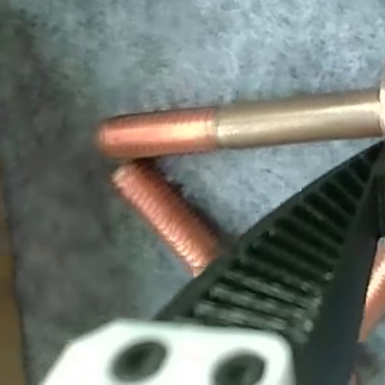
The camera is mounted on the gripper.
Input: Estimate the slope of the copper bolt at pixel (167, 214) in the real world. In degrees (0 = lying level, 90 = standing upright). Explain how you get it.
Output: Ends: upper (122, 164); lower (210, 262)
Axis, lower to upper (right, down, forward): x=-0.65, y=-0.76, z=0.06
Up: x=-0.44, y=0.46, z=-0.77
Result: 6°
